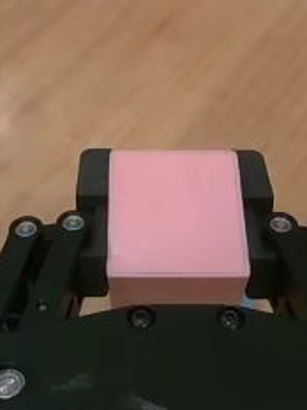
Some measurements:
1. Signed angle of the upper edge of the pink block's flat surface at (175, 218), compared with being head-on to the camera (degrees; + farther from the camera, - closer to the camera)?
26
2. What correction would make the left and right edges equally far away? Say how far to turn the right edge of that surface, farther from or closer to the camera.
Turn it closer to the camera by 3 degrees.
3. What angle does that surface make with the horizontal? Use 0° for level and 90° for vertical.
10 degrees.
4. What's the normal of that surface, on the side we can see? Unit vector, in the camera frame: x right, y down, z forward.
x=0.02, y=-0.46, z=-0.89
